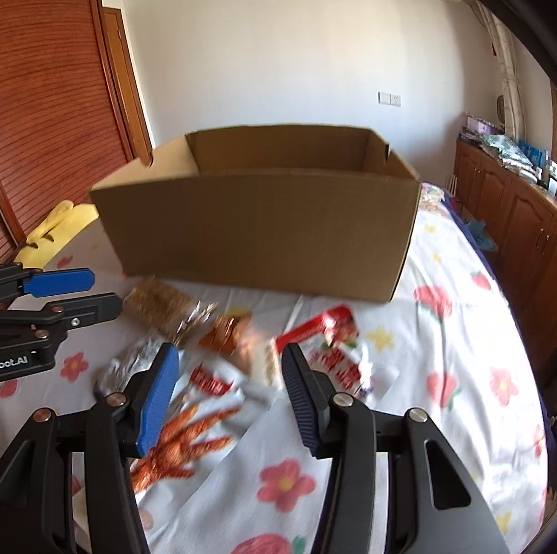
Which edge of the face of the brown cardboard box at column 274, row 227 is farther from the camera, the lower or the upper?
lower
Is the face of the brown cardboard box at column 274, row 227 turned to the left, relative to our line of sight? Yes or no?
yes
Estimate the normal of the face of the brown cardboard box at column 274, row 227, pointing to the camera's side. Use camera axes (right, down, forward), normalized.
(-0.18, 0.69, -0.71)
